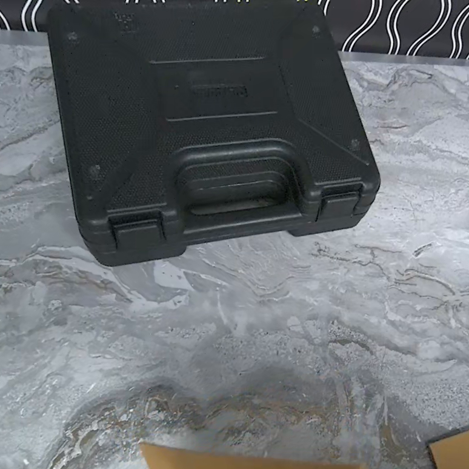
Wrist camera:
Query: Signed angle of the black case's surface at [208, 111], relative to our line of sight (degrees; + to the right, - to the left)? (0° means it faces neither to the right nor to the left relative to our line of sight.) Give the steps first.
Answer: Normal (right, down, forward): [0.09, -0.49, -0.87]
Result: 5
